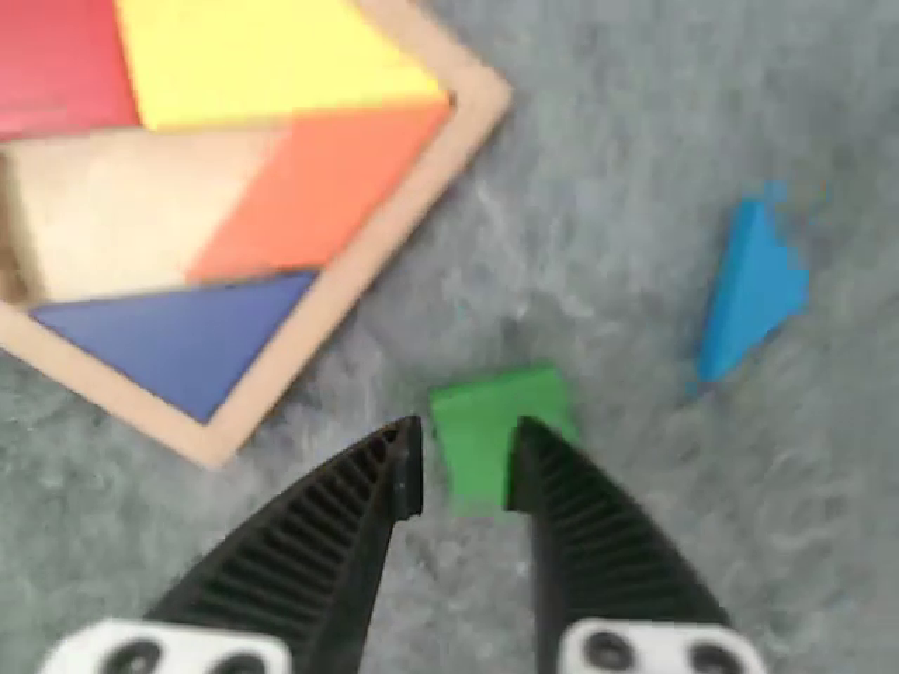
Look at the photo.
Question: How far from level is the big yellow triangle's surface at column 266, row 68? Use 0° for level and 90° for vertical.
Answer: 1°

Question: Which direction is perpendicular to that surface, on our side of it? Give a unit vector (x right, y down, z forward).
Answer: [0.09, 0.21, -0.97]

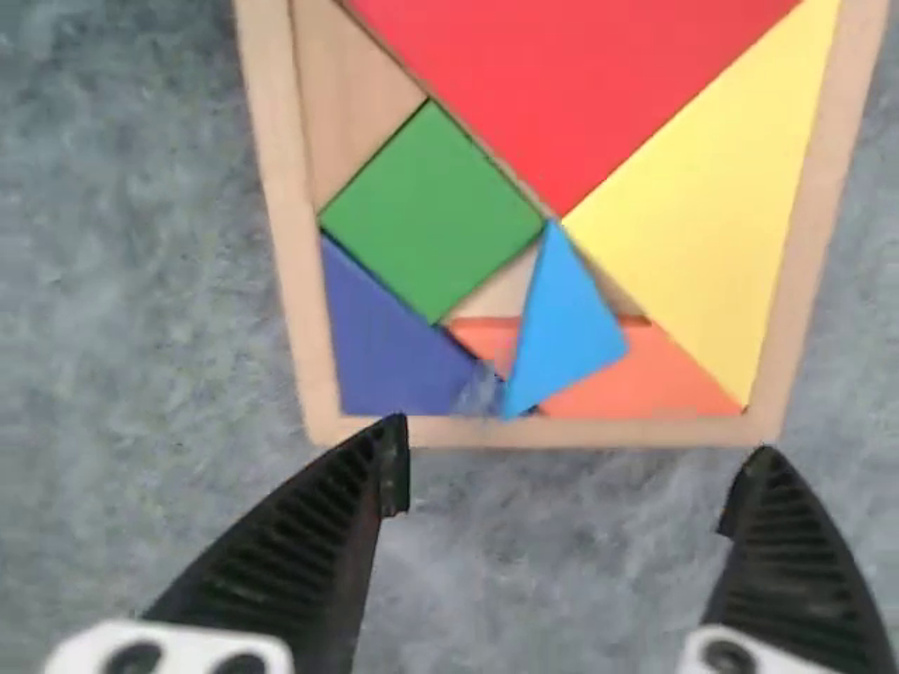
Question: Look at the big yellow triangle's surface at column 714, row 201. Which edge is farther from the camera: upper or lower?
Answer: Lower

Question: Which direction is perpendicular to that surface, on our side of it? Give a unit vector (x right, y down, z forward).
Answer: [-0.02, 0.46, -0.89]

